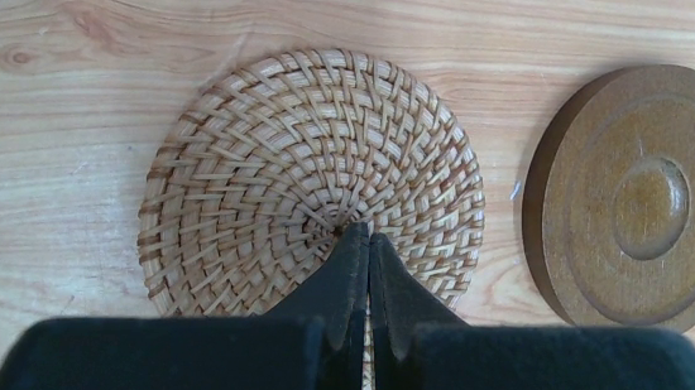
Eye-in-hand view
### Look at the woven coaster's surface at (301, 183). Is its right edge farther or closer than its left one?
Farther.

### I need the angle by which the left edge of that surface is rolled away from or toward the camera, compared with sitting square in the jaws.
19 degrees toward.

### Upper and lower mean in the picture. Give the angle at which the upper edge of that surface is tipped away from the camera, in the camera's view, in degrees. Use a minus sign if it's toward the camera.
-7

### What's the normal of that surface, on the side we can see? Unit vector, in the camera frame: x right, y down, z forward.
x=0.28, y=0.14, z=-0.95

